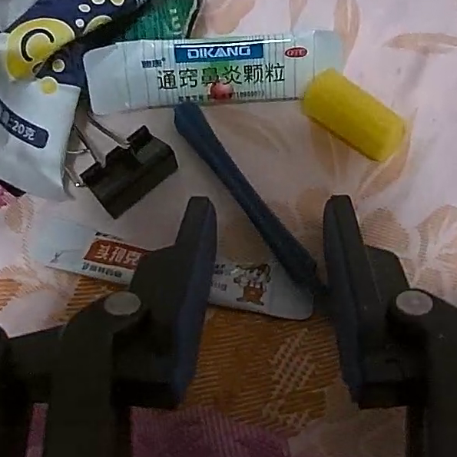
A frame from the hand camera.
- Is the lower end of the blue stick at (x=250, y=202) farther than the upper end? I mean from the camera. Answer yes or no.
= no
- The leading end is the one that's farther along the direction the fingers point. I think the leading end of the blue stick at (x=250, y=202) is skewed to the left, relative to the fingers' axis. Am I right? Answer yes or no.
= yes
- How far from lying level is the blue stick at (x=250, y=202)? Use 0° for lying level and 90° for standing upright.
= 1°
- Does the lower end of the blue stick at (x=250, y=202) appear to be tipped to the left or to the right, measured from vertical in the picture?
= to the right
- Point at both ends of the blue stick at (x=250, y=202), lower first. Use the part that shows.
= (x=324, y=295) and (x=177, y=106)
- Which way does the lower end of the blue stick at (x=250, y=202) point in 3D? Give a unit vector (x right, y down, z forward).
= [0.52, 0.73, -0.44]
